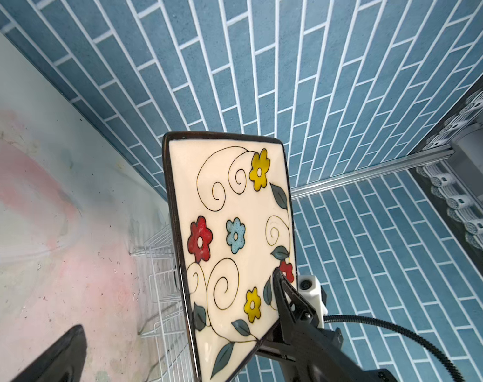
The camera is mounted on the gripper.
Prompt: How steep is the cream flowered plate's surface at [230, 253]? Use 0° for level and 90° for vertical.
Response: 36 degrees

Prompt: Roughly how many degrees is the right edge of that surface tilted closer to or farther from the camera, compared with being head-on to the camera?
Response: farther by 51 degrees

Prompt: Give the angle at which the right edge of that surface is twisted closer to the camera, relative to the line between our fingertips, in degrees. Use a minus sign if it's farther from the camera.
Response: -39

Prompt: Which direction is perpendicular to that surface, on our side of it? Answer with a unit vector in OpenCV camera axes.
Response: x=0.81, y=-0.10, z=-0.58

